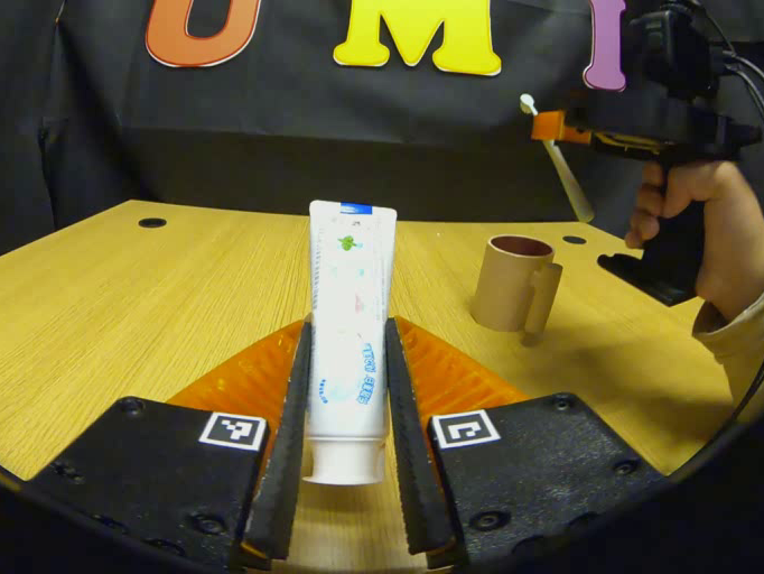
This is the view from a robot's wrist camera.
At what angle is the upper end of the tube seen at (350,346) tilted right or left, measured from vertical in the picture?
3 degrees right
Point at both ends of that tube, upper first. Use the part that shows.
(357,202) and (342,484)
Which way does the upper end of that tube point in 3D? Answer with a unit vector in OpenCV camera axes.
x=0.00, y=-0.96, z=0.28
